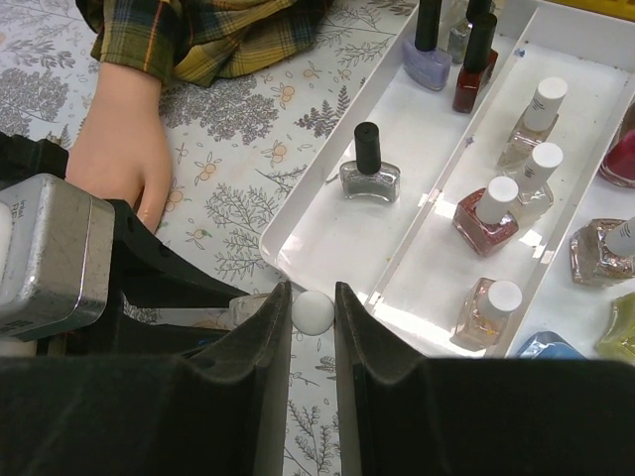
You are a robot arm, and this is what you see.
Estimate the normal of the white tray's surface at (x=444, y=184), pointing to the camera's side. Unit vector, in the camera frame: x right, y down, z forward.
(-0.18, -0.34, -0.92)

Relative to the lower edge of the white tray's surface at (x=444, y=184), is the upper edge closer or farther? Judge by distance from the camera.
farther

